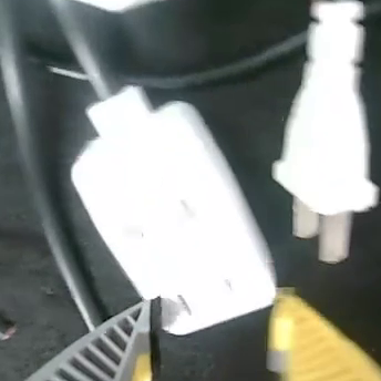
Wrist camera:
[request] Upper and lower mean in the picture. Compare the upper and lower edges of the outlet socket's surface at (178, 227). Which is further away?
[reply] Lower.
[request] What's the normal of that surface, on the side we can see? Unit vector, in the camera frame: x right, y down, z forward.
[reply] (-0.04, 0.33, -0.94)
